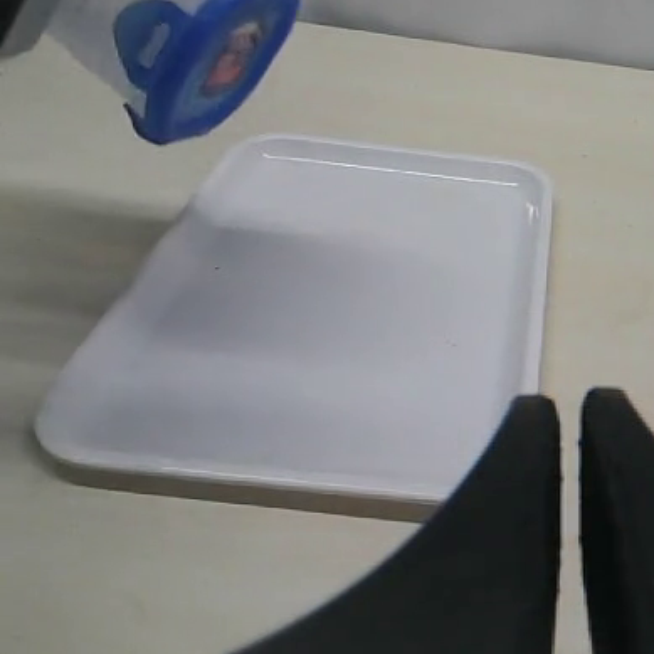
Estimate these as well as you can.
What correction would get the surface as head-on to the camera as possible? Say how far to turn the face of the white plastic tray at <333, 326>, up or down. turn it 49 deg down
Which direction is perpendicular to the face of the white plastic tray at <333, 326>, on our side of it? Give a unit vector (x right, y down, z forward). [-0.03, -0.75, -0.66]
